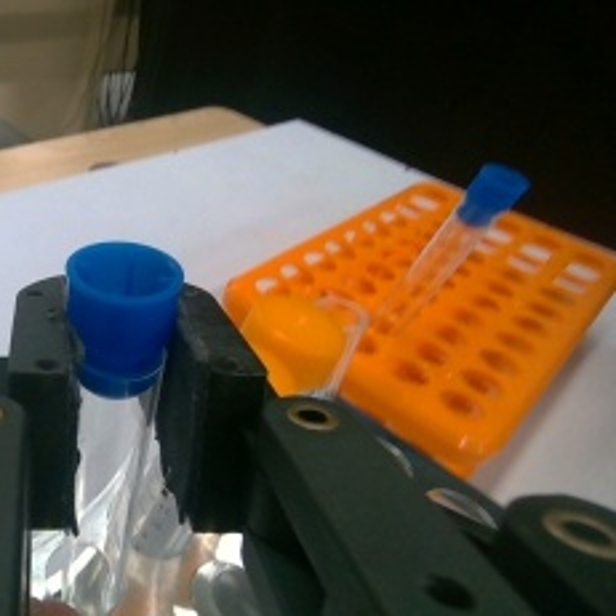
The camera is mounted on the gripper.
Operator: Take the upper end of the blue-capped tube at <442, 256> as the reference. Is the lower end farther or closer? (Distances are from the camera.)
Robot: farther
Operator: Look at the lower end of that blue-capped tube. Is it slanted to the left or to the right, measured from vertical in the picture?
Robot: to the left
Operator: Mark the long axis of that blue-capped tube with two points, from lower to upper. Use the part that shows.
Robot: <382, 332> and <511, 170>
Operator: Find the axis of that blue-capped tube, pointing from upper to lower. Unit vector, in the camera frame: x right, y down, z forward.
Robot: x=-0.39, y=0.69, z=0.61
